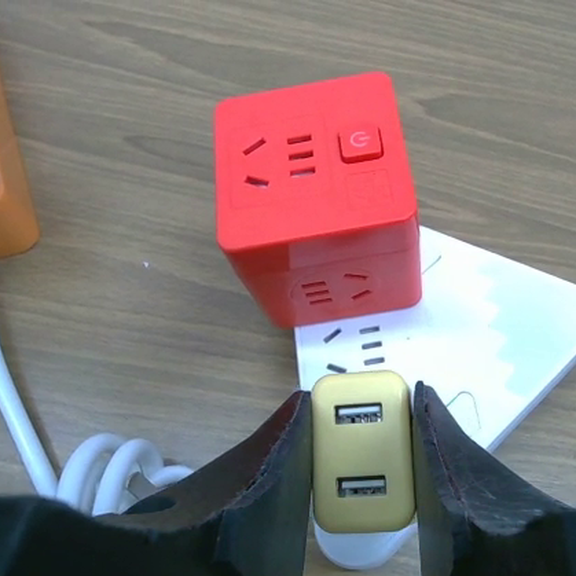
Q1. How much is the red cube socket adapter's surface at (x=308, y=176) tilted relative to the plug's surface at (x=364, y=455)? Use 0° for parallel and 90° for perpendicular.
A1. 6°

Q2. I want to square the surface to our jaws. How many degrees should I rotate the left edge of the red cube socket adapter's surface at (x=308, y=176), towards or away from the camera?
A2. 0°

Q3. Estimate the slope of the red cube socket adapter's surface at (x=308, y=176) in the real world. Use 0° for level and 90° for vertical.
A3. 8°

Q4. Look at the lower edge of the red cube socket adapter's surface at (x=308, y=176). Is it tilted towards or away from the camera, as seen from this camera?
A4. Towards

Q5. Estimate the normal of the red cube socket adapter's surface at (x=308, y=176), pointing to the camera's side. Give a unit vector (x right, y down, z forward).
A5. (-0.17, -0.39, -0.91)

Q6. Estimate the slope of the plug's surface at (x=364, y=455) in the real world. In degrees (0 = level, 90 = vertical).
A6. 9°

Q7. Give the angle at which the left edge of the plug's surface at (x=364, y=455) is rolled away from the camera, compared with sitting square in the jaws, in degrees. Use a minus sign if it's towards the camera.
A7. -3

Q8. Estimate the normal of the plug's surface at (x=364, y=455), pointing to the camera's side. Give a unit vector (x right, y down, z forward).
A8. (-0.12, -0.30, -0.95)

